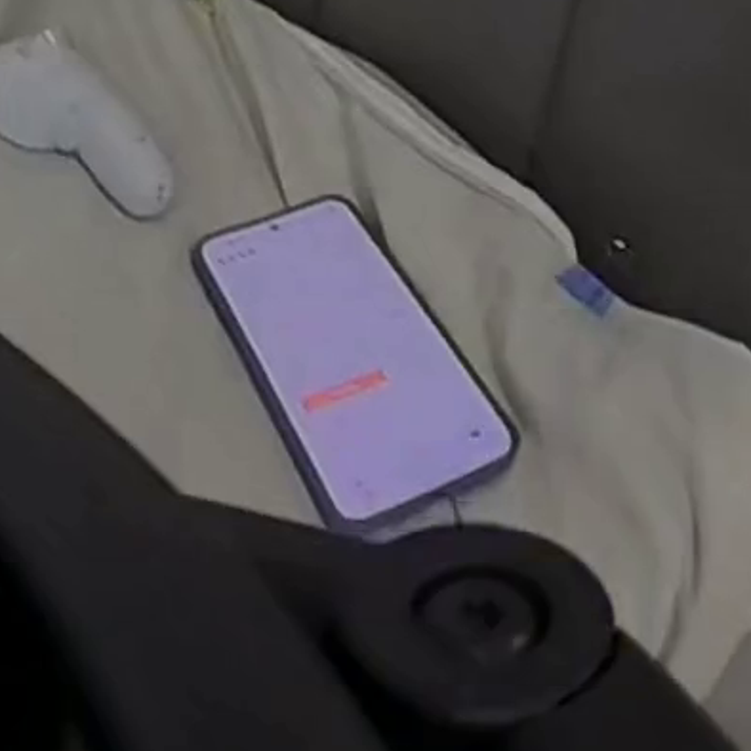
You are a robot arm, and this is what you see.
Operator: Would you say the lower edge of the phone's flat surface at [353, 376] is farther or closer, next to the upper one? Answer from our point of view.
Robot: closer
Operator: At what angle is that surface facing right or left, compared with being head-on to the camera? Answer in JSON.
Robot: {"direction": "right", "degrees": 9}
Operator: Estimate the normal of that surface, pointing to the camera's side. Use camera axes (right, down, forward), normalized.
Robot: x=0.13, y=-0.62, z=-0.77
